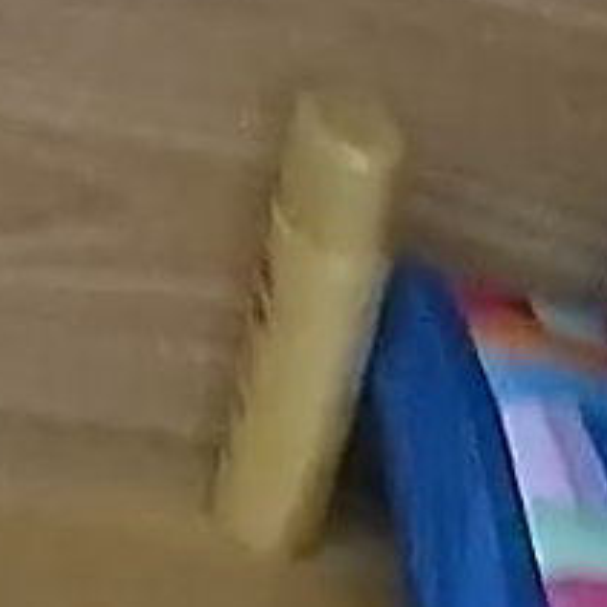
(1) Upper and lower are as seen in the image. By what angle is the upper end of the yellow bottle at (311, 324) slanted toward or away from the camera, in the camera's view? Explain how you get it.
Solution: Ends: upper (353, 95); lower (260, 553)
Axis, lower to upper (right, down, forward): (0.20, -0.89, -0.41)
Result: 25° toward
